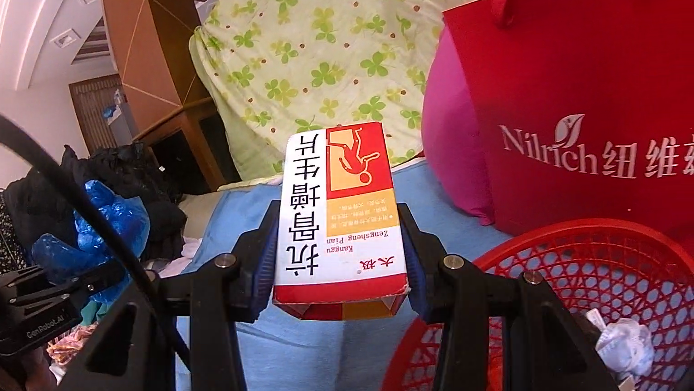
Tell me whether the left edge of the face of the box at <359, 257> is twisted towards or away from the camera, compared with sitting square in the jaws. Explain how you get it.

Normal (right, down, forward): [-0.12, -0.40, -0.91]
Line between the fingertips: [1.00, 0.00, 0.04]
Result: Away.

